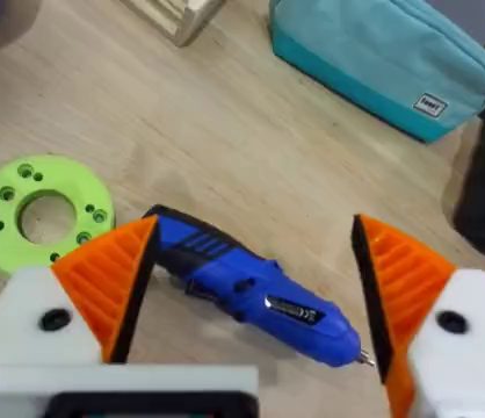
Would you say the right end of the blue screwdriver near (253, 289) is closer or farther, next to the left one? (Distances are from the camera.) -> Farther
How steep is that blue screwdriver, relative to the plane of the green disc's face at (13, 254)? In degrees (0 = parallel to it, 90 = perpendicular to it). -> 7 degrees
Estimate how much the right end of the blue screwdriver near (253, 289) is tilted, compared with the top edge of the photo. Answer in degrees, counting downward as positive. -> 33
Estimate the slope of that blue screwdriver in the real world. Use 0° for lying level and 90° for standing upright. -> 7 degrees
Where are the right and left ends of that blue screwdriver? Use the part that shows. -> (373, 366) and (142, 218)
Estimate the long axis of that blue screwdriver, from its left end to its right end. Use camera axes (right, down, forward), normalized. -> x=0.83, y=0.55, z=0.10
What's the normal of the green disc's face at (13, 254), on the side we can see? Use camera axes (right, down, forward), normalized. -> x=0.37, y=-0.18, z=-0.91
